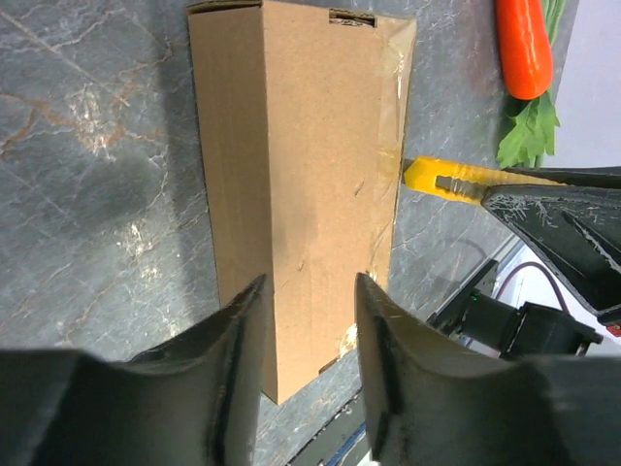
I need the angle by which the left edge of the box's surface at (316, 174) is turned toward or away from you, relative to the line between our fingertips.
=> 45 degrees toward
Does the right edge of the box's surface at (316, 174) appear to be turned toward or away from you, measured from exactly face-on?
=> away
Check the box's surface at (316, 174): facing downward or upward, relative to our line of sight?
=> down
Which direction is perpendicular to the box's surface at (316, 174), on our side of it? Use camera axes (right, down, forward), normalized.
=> (0.70, 0.31, -0.64)
